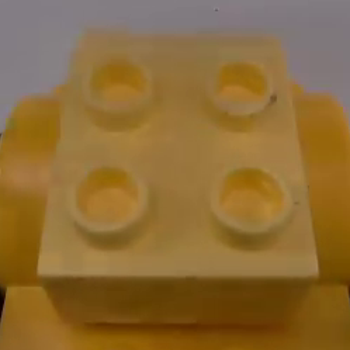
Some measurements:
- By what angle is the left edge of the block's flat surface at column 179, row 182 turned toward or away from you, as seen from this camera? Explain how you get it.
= Normal (right, down, forward): (-0.04, -0.47, -0.88)
Result: Away by 2°.
